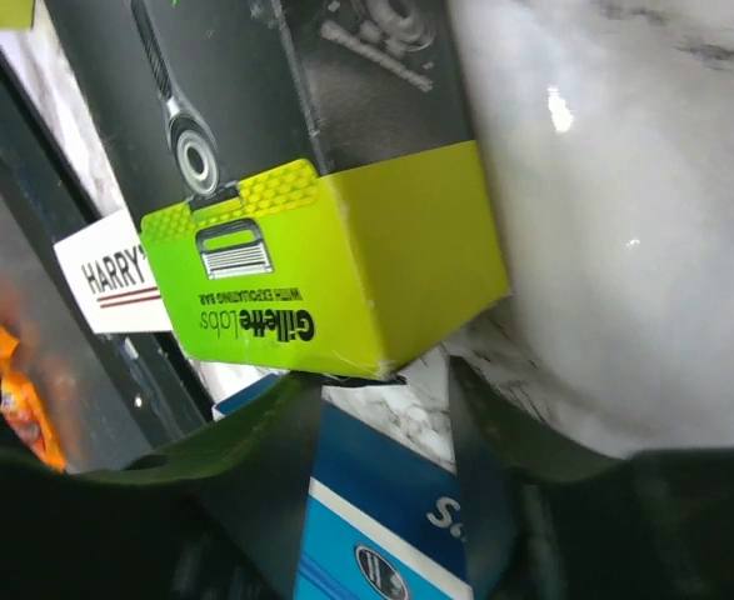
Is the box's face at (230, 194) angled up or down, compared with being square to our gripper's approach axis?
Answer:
up
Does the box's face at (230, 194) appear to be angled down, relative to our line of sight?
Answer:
yes
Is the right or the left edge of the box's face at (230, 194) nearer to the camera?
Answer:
right
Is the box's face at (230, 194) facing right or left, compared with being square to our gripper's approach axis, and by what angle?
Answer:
41° left
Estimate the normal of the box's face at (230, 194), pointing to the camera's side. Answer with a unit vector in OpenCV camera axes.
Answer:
(-0.66, 0.34, -0.67)
